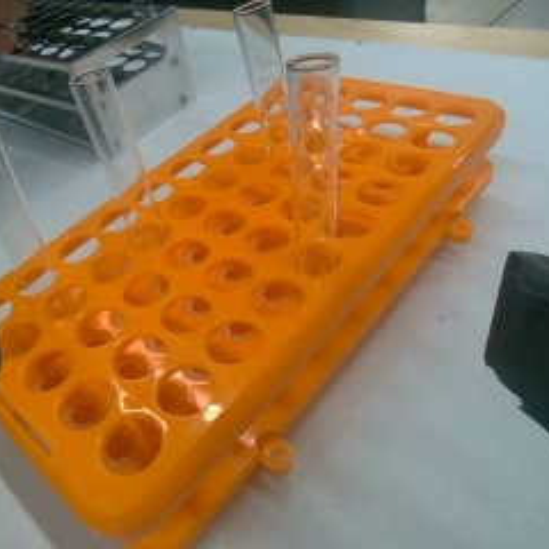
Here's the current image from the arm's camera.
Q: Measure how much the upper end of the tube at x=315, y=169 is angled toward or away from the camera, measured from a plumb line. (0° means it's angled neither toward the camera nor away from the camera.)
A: Away by 7 degrees
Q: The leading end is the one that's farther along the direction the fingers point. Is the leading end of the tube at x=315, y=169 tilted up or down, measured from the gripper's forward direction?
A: Down
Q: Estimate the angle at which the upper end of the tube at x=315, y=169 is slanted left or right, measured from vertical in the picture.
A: 0 degrees
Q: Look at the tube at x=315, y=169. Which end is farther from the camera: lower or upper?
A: Lower
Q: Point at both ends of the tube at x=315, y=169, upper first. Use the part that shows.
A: x=314, y=53 and x=315, y=275
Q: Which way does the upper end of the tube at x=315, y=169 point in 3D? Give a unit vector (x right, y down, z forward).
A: [-0.05, -0.79, -0.62]
